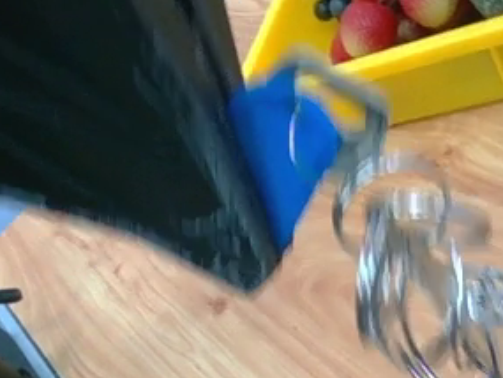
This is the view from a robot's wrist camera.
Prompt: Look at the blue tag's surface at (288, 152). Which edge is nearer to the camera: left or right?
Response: right

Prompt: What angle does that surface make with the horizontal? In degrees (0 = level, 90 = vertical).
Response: 78 deg

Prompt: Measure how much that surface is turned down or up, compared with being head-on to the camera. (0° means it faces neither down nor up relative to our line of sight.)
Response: 32 deg down

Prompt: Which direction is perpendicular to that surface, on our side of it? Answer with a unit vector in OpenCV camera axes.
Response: (-0.25, 0.56, -0.79)

